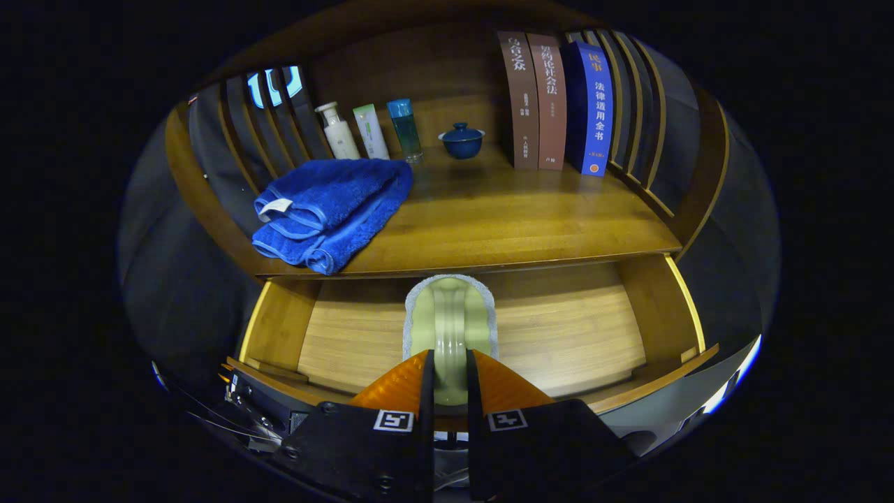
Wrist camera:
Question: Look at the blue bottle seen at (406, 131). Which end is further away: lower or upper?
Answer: lower

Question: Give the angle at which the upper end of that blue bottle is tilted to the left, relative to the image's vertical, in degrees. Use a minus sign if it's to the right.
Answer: 16

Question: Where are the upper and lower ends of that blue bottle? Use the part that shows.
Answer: (397, 99) and (415, 164)

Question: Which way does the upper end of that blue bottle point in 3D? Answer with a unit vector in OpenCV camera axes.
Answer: [-0.15, -0.62, -0.77]

